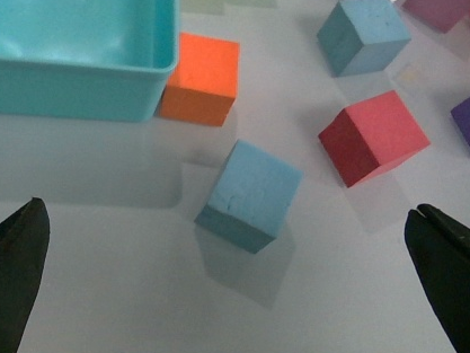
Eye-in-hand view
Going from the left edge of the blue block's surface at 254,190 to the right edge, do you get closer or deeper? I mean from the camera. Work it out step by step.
Normal (right, down, forward): x=0.24, y=-0.33, z=-0.91
Result: Deeper.
